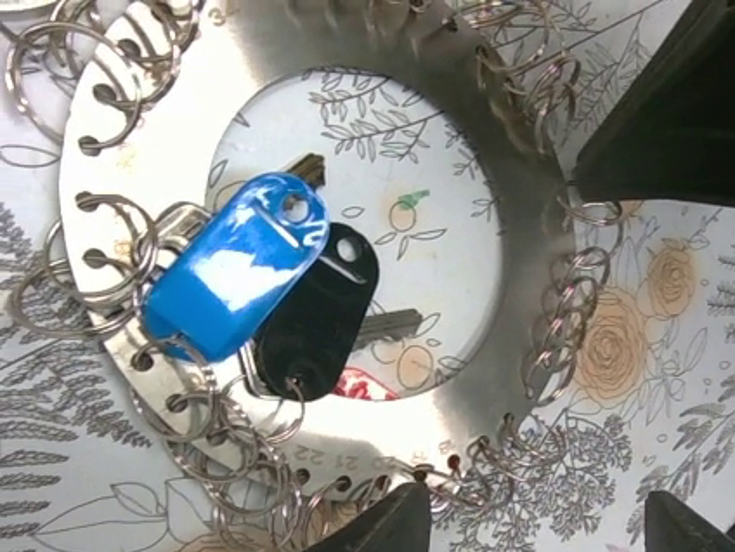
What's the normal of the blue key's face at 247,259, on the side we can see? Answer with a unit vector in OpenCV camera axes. [0.38, -0.06, -0.92]
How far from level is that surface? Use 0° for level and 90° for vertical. 3°
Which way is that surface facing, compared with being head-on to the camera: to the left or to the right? right
